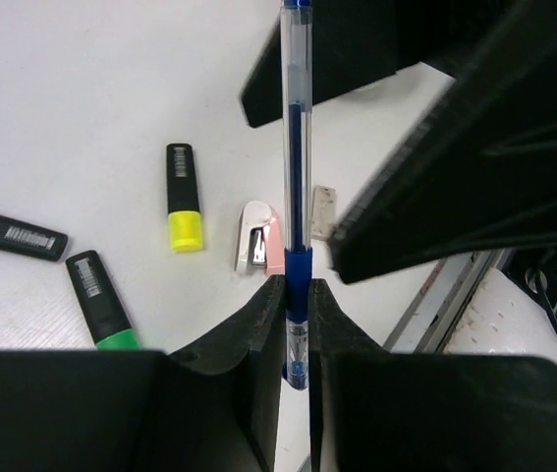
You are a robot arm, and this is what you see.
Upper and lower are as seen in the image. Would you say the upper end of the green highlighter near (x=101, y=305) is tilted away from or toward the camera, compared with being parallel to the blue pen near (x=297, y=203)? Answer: Away.
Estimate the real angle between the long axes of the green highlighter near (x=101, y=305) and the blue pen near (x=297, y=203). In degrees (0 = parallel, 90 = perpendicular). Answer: 48 degrees.
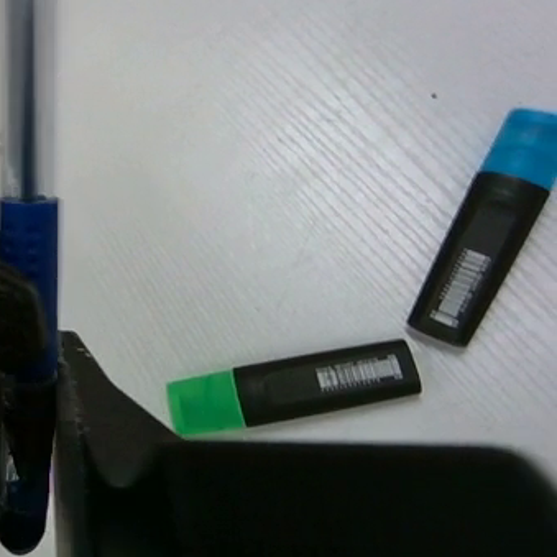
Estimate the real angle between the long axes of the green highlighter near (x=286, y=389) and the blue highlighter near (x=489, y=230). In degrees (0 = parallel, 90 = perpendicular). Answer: 50 degrees.
